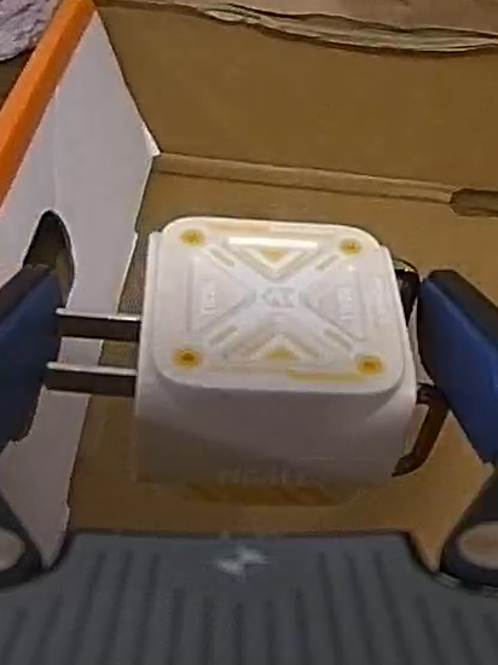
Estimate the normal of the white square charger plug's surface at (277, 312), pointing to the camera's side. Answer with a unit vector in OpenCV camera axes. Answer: [0.04, -0.66, -0.75]
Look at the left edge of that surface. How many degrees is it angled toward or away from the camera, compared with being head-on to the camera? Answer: 5 deg toward
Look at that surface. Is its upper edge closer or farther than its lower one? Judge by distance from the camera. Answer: farther
